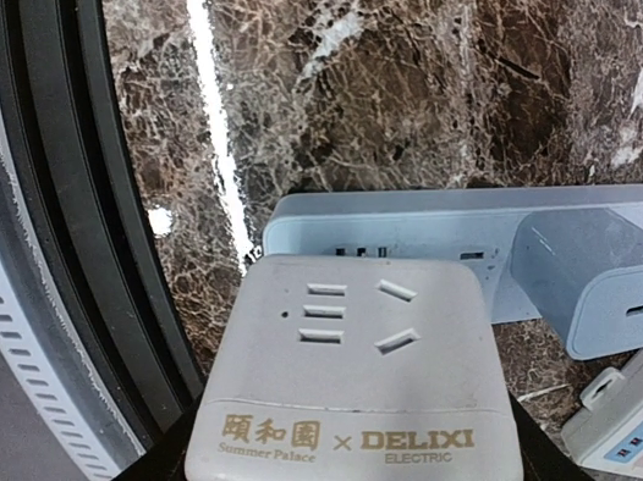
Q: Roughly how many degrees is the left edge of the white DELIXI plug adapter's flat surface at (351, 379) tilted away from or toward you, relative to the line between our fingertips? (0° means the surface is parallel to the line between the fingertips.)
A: 2 degrees toward me
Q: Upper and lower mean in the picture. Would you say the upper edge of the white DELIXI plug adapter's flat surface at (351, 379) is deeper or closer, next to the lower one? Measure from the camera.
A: deeper
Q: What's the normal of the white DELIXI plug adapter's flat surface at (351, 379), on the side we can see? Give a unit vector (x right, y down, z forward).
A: [-0.02, -0.78, -0.63]
